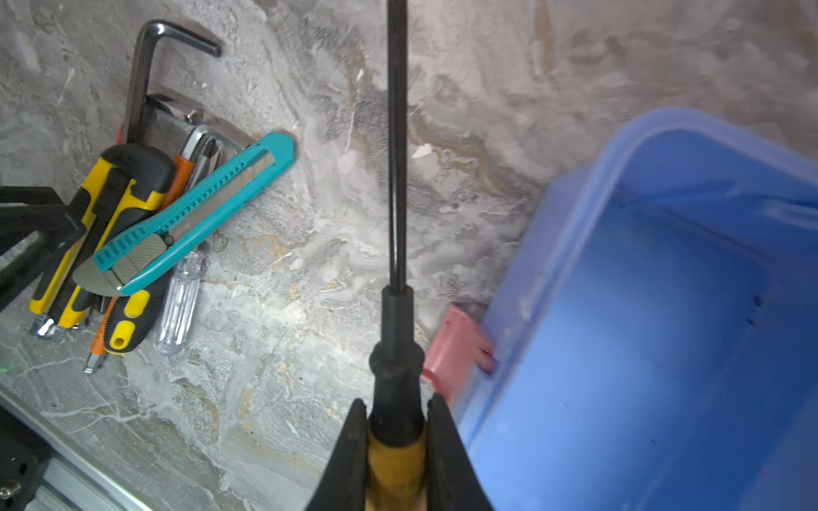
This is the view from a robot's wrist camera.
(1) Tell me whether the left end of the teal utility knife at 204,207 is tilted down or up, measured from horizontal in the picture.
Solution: down
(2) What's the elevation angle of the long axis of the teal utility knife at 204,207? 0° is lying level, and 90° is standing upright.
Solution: 12 degrees
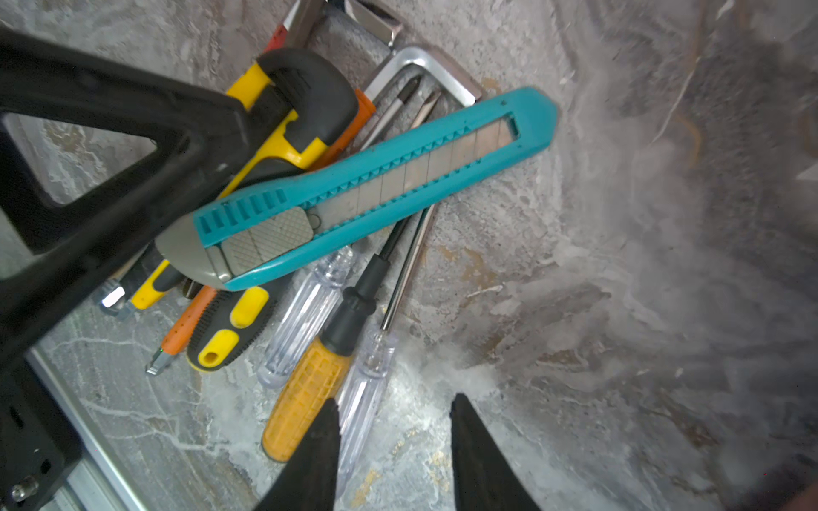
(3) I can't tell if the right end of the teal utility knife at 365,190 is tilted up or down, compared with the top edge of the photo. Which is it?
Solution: up
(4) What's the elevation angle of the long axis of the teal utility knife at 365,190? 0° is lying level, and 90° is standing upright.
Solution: 13 degrees
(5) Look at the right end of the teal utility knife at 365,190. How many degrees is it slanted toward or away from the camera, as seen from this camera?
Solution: 0 degrees
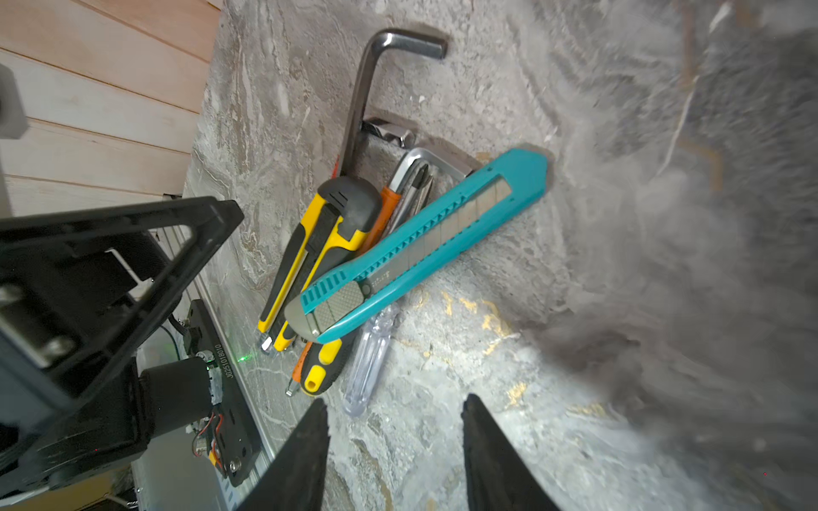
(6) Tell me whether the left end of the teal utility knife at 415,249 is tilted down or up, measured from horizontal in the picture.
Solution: down
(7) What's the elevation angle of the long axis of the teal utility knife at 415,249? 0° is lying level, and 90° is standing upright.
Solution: 13 degrees
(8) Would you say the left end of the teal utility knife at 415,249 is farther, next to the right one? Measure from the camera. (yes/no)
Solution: yes
